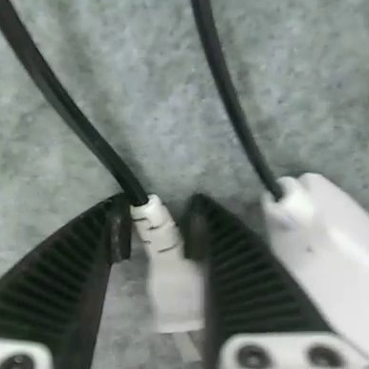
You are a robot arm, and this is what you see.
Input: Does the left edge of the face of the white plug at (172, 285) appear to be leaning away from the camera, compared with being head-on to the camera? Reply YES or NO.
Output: YES
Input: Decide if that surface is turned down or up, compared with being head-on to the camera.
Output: down
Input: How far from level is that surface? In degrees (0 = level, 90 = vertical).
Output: 21 degrees
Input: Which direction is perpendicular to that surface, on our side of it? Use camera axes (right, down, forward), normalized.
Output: [-0.17, 0.32, -0.93]
